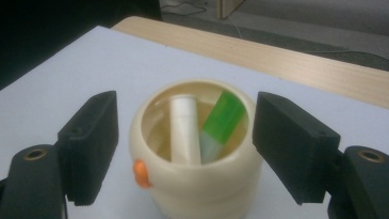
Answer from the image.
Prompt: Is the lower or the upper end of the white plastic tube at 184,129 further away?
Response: The upper end.

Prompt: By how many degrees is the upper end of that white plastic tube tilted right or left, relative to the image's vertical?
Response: 4° left.

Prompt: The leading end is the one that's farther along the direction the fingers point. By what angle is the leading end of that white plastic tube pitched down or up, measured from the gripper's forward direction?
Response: 40° up.

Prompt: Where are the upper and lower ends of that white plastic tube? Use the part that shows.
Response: 182,94 and 186,165

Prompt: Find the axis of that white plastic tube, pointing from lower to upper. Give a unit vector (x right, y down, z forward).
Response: x=-0.08, y=-0.88, z=0.46

